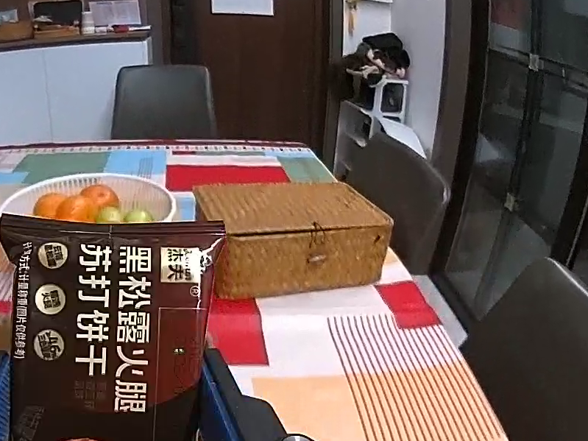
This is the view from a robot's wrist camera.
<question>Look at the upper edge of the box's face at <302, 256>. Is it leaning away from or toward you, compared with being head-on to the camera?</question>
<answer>Toward</answer>
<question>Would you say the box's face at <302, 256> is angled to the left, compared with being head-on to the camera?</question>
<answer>Nope</answer>
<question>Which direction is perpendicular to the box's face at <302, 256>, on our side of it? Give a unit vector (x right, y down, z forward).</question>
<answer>[0.40, 0.40, -0.83]</answer>
